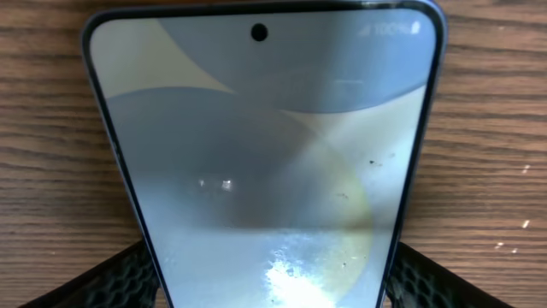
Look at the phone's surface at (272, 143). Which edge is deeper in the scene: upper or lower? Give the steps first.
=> Normal (right, down, forward): (-0.02, 0.50, -0.86)
Result: Lower
